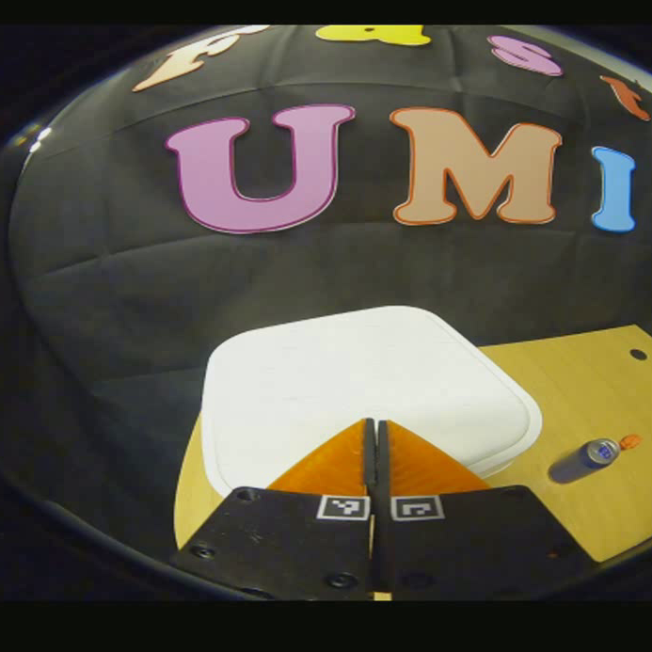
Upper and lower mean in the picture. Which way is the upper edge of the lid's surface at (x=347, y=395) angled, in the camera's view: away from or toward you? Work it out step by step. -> Normal (right, down, forward): x=-0.15, y=-0.83, z=-0.54
Result: Away
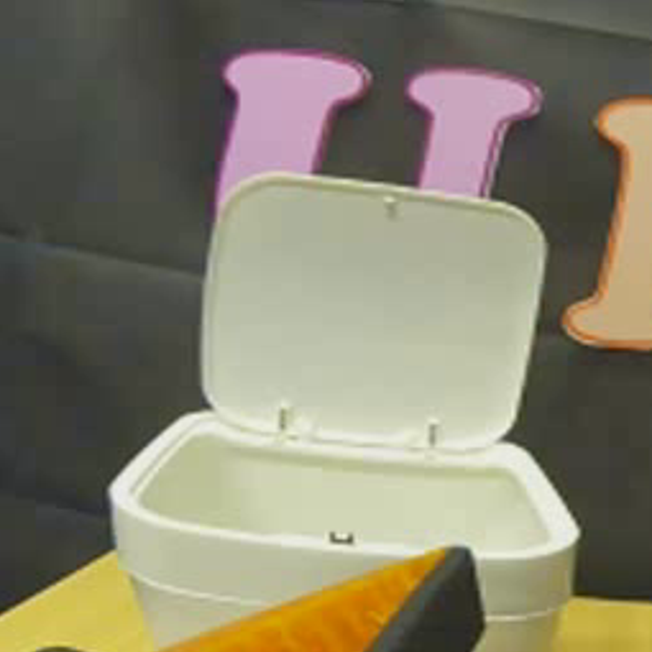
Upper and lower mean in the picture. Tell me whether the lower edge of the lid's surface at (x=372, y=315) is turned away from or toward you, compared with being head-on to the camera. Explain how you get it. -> Normal (right, down, forward): x=-0.13, y=0.23, z=-0.97
Result: Away
